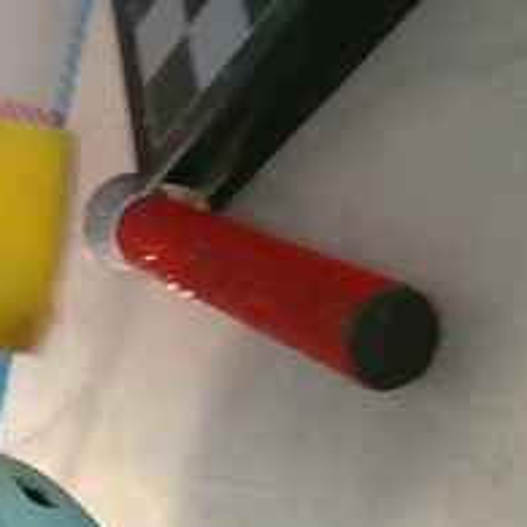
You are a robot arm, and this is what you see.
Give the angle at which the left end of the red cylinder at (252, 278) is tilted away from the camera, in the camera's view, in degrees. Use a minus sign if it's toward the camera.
56

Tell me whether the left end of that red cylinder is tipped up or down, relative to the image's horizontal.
up

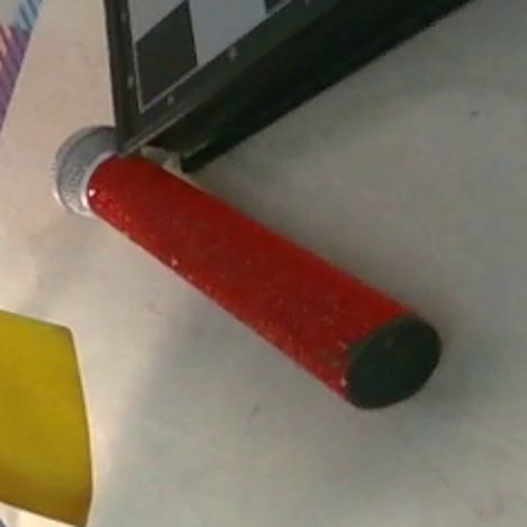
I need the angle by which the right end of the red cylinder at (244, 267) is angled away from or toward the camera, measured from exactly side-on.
toward the camera by 45°

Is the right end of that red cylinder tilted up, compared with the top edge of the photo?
no

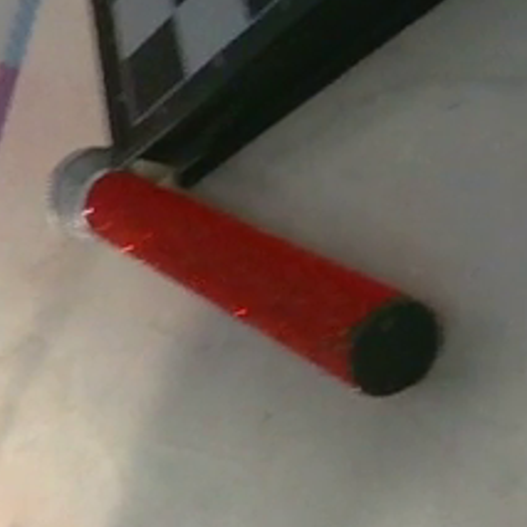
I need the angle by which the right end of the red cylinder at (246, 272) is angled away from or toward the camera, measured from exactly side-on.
toward the camera by 48°

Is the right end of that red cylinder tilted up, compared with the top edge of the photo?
no

